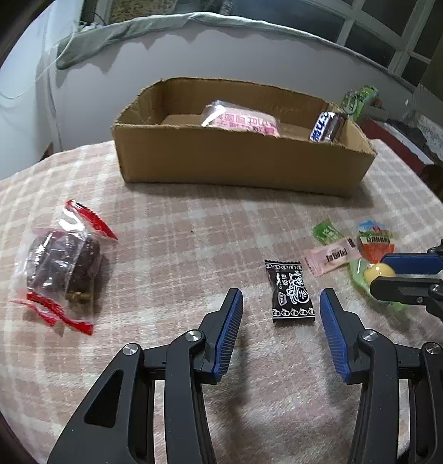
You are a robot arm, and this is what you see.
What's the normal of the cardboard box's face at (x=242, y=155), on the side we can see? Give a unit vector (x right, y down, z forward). [-0.01, 0.84, -0.54]
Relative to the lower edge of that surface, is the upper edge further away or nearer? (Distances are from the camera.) Nearer
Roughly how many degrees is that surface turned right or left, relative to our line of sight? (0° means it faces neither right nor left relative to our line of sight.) Right by 1 degree
